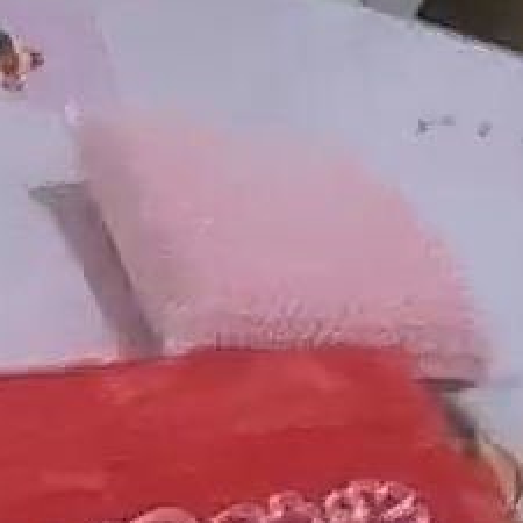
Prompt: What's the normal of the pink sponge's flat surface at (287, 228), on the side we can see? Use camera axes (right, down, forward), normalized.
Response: x=0.28, y=-0.81, z=-0.51

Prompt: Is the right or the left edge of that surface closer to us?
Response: Left.

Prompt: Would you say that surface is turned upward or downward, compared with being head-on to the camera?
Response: Up.

